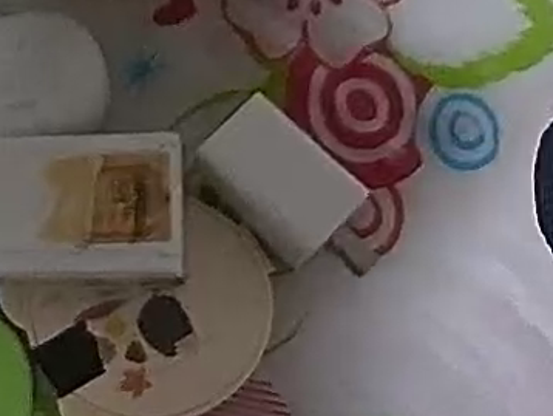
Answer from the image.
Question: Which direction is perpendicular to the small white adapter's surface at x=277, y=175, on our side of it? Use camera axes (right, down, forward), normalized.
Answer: x=0.06, y=-0.18, z=-0.98

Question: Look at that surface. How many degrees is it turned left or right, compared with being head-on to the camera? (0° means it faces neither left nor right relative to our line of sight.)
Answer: 4 degrees right

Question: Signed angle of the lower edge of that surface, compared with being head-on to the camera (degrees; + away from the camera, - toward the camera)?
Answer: -12

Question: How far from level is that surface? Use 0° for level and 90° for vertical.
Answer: 3 degrees

